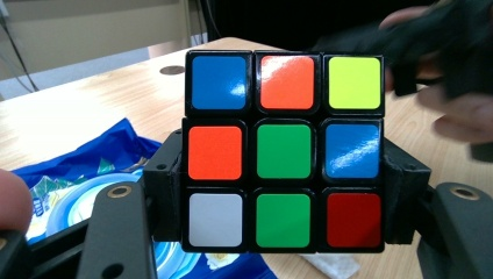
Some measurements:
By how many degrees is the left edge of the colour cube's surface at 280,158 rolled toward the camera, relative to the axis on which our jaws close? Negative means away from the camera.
-1
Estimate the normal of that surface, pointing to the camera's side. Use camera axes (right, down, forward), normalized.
x=-0.02, y=-0.02, z=-1.00
